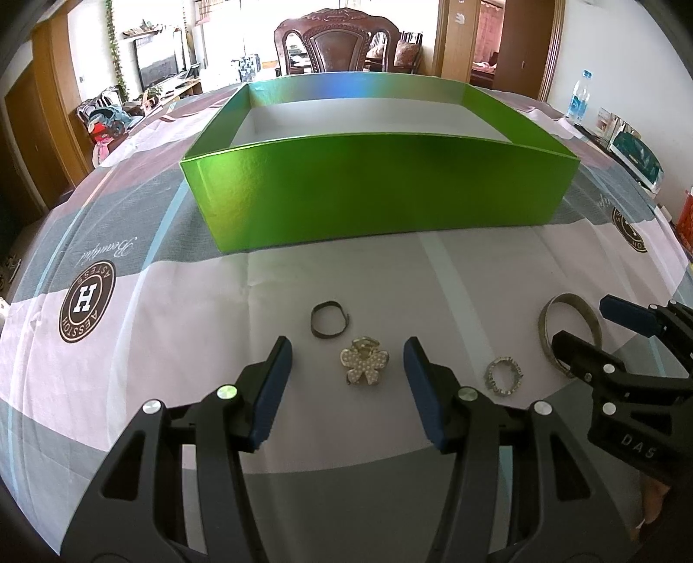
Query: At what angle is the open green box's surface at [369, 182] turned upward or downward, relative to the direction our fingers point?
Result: downward by 39°
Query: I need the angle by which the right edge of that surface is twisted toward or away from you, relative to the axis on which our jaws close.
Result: away from me by 8°
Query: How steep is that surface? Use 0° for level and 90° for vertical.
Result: 89°
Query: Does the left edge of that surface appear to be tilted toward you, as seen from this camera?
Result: yes
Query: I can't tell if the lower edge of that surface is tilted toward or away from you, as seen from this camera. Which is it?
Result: away from me
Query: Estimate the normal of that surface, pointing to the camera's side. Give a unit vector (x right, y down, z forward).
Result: [0.15, 0.82, -0.56]
